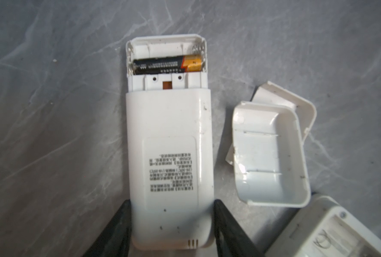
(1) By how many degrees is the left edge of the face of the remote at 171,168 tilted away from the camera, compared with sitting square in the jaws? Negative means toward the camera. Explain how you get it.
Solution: Normal (right, down, forward): x=0.10, y=0.01, z=-0.99
Line between the fingertips: x=0.99, y=0.00, z=0.13
Result: 2
